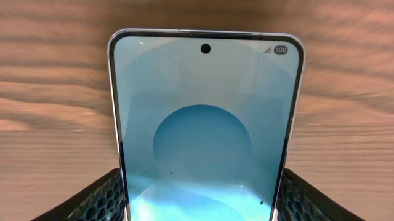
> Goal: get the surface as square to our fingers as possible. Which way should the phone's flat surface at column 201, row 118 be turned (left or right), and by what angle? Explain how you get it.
Normal (right, down, forward): x=-0.02, y=0.29, z=-0.96
Fingers: x=0.01, y=-0.44, z=0.90
Result: turn it 1 degree right
